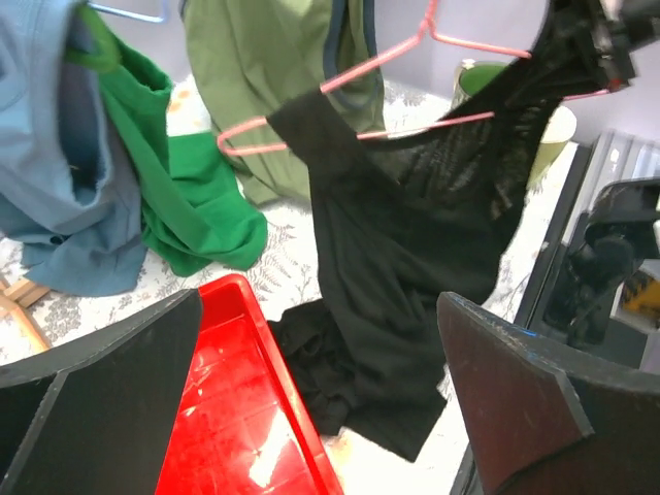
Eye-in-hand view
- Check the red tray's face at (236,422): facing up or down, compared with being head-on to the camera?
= up
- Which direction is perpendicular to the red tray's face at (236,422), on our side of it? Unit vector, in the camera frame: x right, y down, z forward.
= x=-0.03, y=-0.53, z=-0.85
